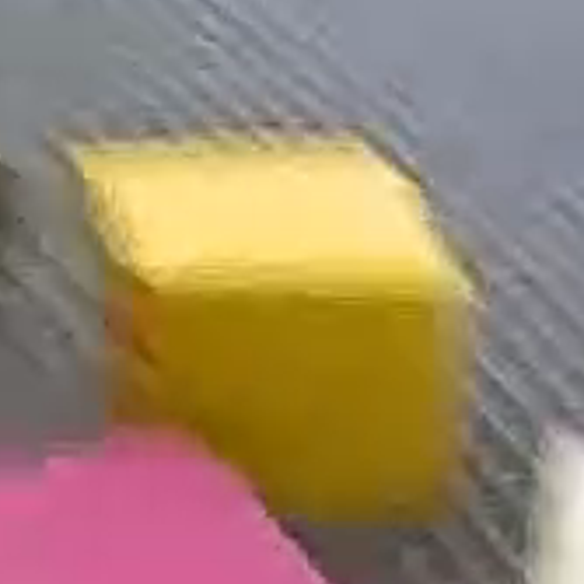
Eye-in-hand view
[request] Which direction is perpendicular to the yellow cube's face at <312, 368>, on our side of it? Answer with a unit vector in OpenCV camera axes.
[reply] (0.16, 0.30, -0.94)
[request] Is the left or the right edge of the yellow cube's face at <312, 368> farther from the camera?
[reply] right
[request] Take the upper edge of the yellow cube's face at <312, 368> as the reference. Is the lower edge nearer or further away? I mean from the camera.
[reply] further away
